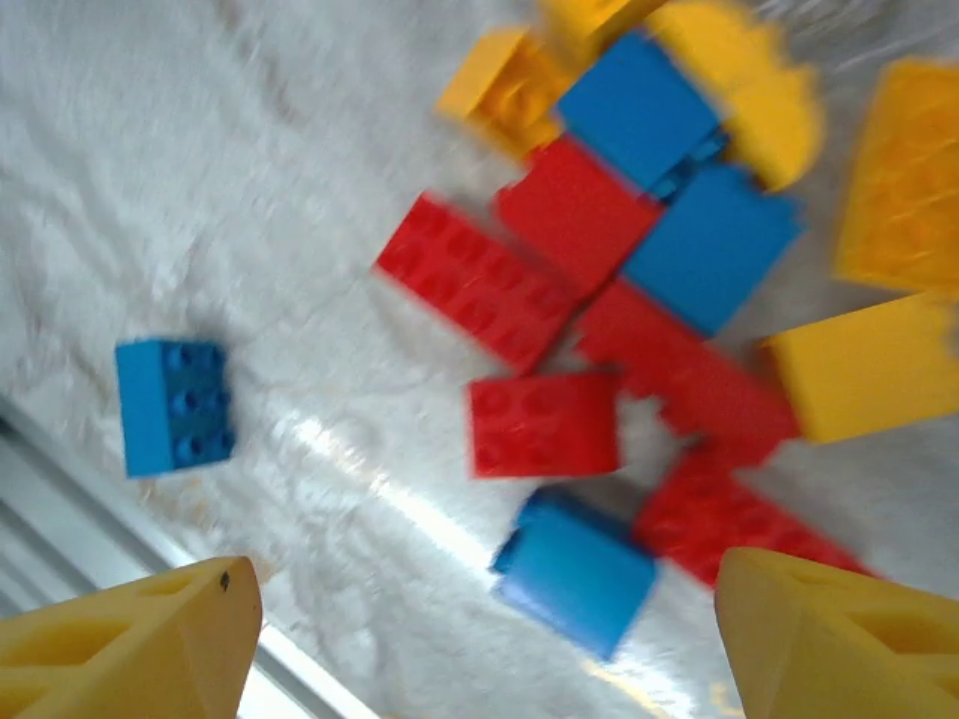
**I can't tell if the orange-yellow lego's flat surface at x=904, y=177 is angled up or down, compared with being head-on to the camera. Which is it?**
Up

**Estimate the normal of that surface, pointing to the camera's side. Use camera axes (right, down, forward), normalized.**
[-0.19, -0.07, -0.98]

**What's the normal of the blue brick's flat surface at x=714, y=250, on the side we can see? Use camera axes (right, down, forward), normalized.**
[-0.24, -0.04, -0.97]

